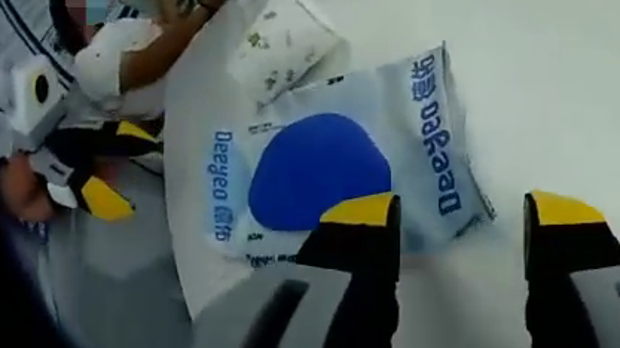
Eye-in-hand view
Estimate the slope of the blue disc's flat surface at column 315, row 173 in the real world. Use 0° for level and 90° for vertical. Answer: 0°
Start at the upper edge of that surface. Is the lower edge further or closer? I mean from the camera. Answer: closer
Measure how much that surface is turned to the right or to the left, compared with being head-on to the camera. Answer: left by 42°
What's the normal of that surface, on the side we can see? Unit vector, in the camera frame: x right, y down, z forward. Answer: [-0.66, -0.28, -0.70]
